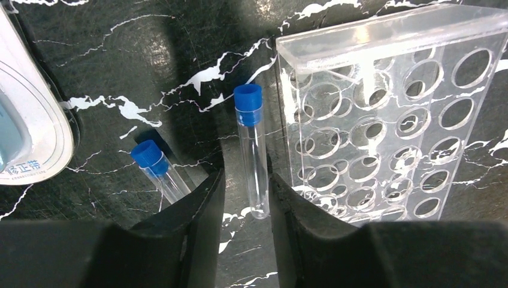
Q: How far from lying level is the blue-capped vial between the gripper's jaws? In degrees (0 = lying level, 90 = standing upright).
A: 7 deg.
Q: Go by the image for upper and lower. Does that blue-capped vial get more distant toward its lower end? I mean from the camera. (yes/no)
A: Yes.
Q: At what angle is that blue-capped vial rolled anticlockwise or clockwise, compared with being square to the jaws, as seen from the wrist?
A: Anticlockwise by 6 deg.
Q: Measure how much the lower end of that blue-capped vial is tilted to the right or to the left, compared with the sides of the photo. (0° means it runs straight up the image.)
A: Right by 7 deg.
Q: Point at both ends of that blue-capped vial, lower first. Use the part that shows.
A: column 262, row 218 and column 245, row 84
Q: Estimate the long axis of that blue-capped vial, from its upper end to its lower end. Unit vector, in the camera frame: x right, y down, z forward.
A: (0.09, 0.76, 0.64)
